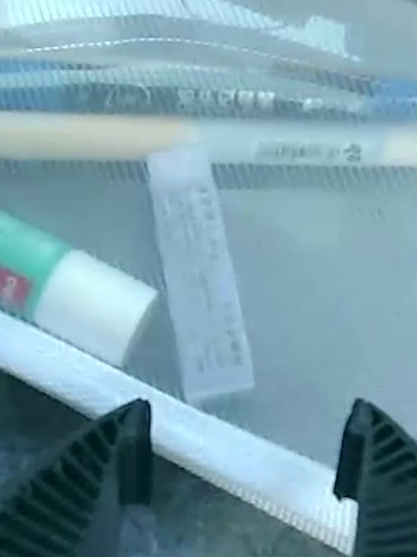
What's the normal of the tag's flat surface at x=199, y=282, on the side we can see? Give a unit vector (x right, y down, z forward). [0.08, -0.31, -0.95]
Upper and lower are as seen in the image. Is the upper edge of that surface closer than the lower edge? Nope
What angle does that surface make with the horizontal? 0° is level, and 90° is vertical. 1°
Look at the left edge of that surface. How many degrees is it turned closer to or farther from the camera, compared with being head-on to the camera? 4° closer to the camera
